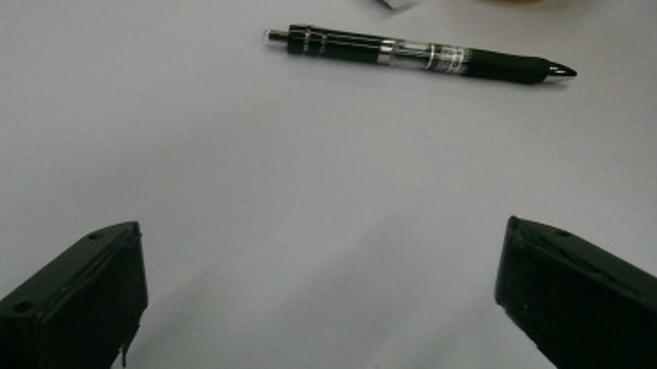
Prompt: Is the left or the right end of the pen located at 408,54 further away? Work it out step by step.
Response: Ends: left 266,35; right 575,76
Axis, right to left (right, down, forward): (-0.98, -0.12, -0.13)
Result: right

